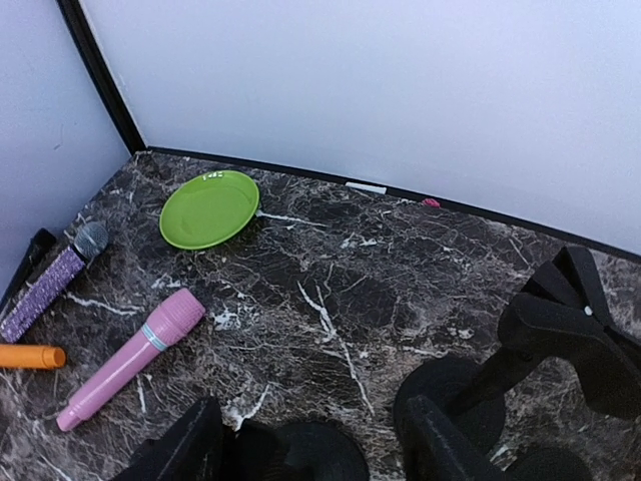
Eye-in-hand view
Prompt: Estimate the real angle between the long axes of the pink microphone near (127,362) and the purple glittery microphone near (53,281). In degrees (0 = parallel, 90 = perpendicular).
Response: 6 degrees

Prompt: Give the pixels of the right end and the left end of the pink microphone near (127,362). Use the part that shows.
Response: (195,298) and (60,428)

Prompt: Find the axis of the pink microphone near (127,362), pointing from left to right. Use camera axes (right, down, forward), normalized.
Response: x=0.69, y=-0.65, z=0.32

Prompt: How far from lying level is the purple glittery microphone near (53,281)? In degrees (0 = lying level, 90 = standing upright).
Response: 4 degrees

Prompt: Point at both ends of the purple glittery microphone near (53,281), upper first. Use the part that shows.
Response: (104,227) and (5,340)

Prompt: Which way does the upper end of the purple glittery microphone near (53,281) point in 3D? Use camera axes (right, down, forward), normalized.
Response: x=0.61, y=-0.69, z=0.38

